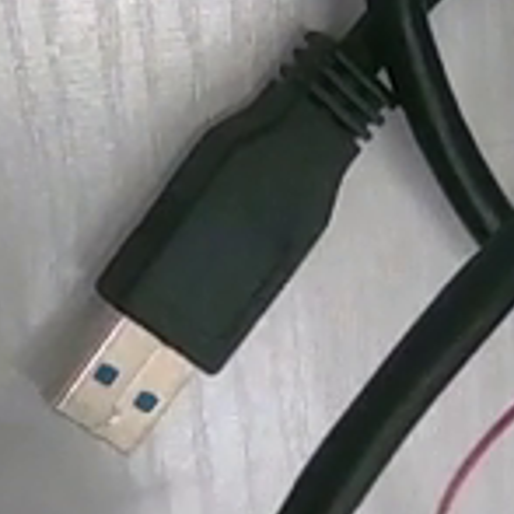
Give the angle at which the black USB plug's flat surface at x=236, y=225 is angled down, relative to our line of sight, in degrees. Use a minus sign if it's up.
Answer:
9
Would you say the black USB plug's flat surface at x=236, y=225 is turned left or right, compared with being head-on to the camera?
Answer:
Right
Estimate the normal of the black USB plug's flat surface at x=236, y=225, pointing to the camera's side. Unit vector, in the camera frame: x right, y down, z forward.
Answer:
(0.35, 0.17, -0.92)
